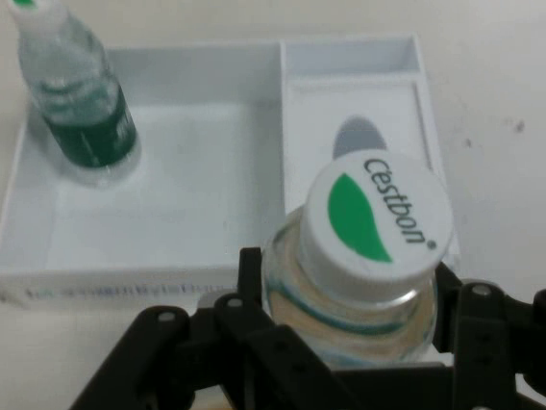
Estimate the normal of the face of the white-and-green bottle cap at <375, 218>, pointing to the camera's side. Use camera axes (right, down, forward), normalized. [0.01, -0.59, -0.80]
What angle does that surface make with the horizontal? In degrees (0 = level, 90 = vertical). 7°.
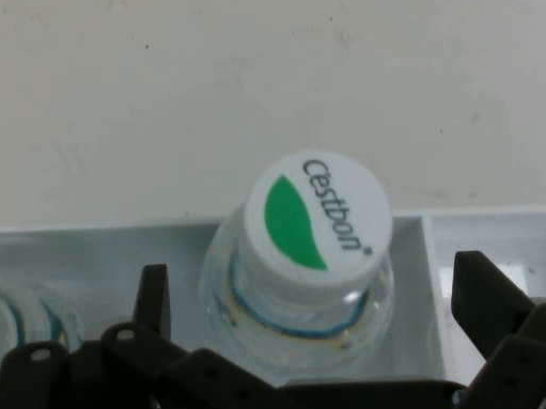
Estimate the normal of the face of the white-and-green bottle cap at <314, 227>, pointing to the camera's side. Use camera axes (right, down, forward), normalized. [0.04, -0.35, -0.94]
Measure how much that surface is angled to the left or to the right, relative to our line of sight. 6° right.
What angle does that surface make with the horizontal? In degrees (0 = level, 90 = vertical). 2°.
